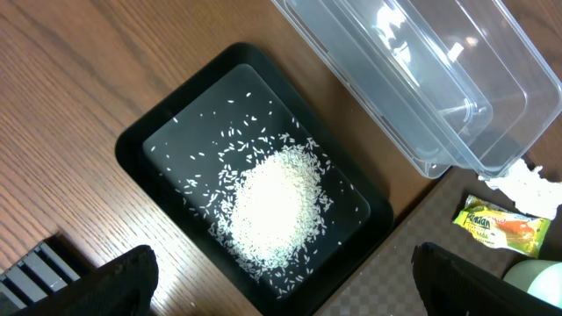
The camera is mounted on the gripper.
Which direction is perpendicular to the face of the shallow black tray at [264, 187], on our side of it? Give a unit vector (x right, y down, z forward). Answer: [0.15, -0.02, -0.99]
